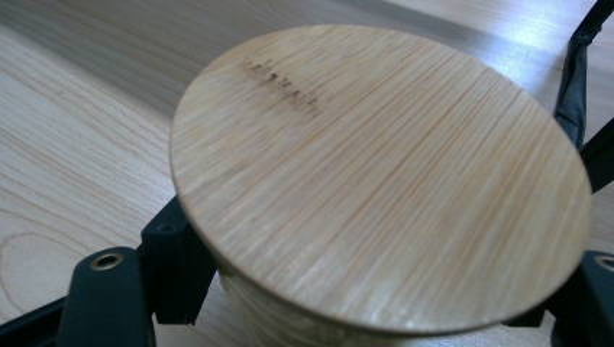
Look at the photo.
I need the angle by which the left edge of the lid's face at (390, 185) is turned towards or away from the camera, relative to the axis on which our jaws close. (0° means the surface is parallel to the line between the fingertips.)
3° towards the camera
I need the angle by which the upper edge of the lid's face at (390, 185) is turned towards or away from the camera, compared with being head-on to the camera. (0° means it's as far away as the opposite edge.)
37° away from the camera
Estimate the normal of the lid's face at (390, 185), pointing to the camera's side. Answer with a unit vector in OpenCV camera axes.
[0.06, -0.61, -0.79]
